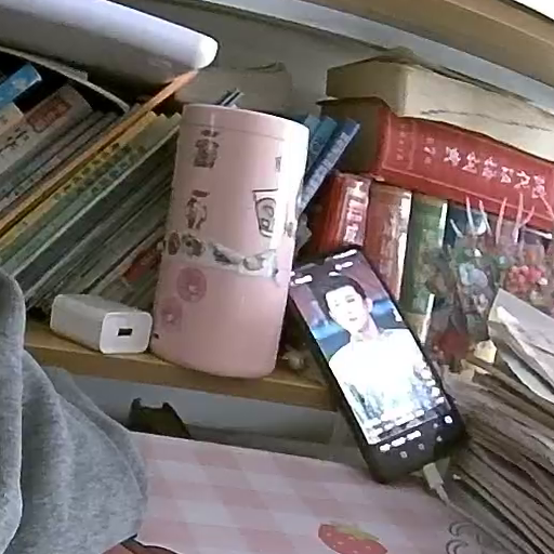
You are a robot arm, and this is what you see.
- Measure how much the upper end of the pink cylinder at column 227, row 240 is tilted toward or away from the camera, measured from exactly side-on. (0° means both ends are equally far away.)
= 2° toward
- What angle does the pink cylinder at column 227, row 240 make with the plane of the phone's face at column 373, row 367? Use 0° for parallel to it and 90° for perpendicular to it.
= 36°
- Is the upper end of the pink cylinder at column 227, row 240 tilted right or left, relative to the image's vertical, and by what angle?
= 8° right
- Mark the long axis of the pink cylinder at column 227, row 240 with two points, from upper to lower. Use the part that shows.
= column 244, row 109 and column 205, row 371
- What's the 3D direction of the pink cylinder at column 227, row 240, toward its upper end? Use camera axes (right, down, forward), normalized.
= [0.19, -0.98, -0.06]
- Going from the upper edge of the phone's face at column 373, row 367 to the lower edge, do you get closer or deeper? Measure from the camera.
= closer
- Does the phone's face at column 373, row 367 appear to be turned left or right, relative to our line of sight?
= right
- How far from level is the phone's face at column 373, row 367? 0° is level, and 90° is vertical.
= 52°
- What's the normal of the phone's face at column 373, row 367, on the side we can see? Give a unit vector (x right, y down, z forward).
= [0.12, -0.53, -0.84]
